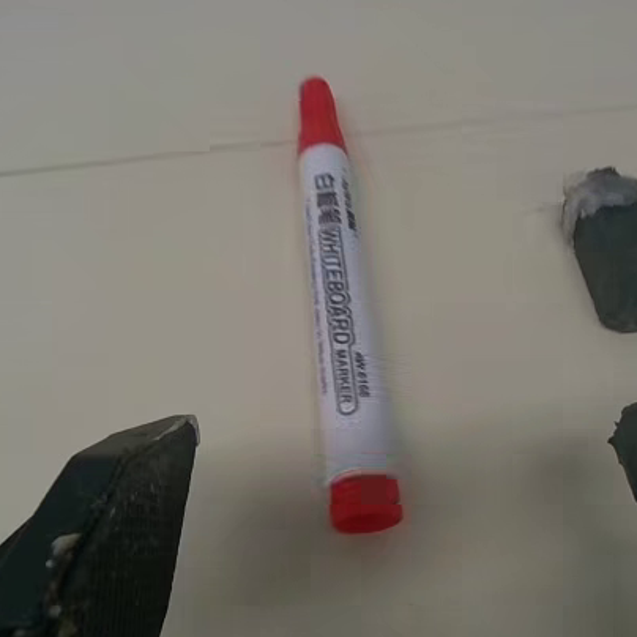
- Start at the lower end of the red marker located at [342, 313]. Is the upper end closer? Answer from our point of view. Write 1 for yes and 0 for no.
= 0
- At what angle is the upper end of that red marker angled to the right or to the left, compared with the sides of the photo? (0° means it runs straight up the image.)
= 7 deg left
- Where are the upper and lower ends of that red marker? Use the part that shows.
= [312, 79] and [369, 532]
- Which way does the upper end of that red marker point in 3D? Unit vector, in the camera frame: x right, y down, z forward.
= [-0.08, -0.79, 0.61]
